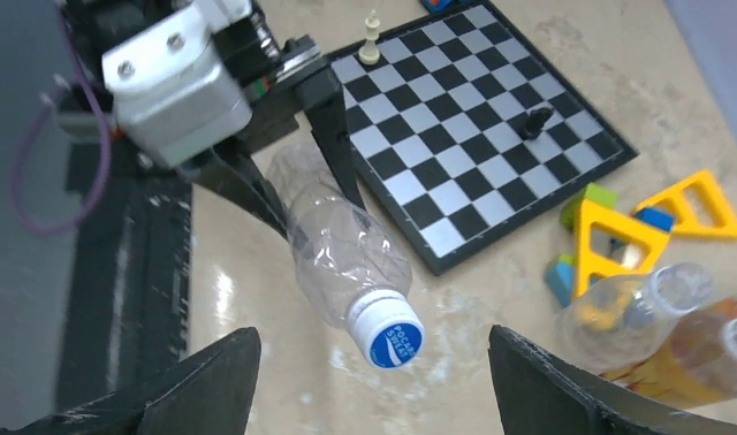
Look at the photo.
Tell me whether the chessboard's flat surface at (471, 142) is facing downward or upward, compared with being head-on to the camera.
upward
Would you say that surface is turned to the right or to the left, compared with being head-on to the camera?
to the right
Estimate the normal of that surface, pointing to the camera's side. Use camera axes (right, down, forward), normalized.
[0.08, -0.50, -0.86]
